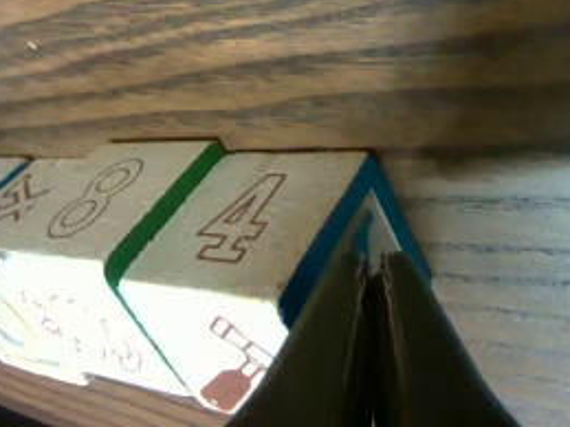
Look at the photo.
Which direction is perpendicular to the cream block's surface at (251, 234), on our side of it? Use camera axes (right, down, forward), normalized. x=-0.41, y=-0.72, z=-0.56
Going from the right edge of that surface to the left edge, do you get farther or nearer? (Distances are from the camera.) farther
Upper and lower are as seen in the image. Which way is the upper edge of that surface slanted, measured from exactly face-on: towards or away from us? away
